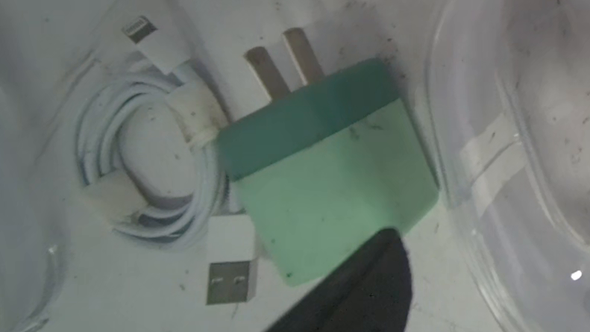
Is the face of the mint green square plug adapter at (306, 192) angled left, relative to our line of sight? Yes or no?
yes
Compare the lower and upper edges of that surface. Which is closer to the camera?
upper
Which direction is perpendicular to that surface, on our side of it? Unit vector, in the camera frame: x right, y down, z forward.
[-0.65, 0.39, -0.65]
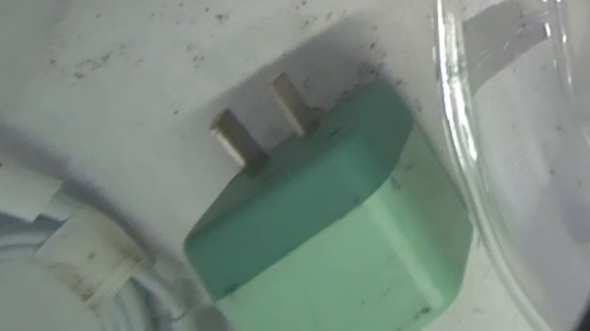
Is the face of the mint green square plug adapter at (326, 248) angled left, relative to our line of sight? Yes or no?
yes
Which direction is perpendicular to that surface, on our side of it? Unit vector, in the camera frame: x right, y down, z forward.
[-0.30, 0.48, -0.83]
